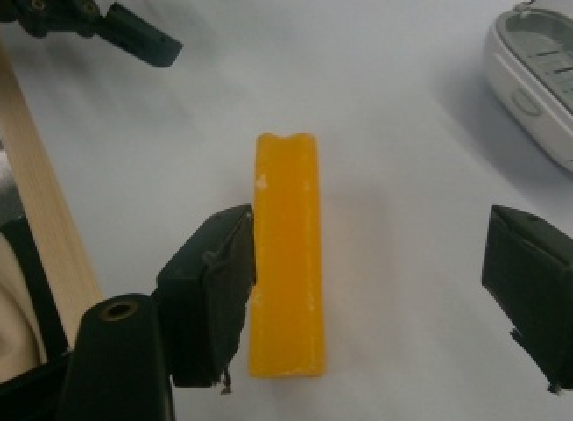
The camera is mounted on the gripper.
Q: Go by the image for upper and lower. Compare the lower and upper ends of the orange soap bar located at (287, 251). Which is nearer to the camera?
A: lower
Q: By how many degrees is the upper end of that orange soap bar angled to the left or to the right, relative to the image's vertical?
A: left by 1 degree
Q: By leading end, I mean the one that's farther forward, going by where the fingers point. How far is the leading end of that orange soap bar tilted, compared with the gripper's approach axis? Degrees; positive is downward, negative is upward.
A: -48
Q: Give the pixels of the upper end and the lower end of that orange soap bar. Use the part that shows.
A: (284, 133) and (290, 376)
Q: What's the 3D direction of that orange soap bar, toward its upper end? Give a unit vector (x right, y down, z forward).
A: (-0.02, -0.91, 0.41)
